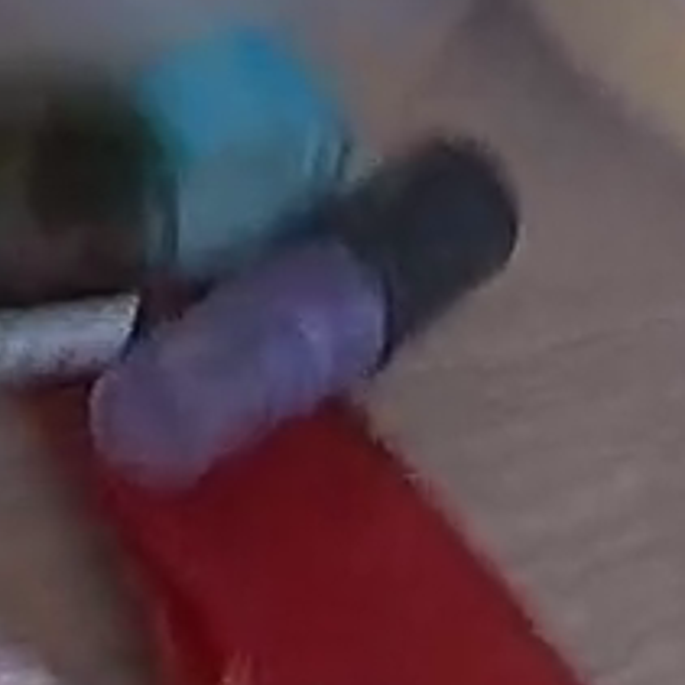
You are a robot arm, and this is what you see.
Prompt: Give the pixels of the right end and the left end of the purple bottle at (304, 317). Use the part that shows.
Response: (503, 175) and (101, 454)

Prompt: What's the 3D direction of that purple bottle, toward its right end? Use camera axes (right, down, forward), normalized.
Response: (0.59, -0.40, 0.70)

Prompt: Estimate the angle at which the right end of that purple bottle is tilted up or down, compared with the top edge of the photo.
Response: 35 degrees up

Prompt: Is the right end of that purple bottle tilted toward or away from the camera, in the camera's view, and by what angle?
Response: 45 degrees away

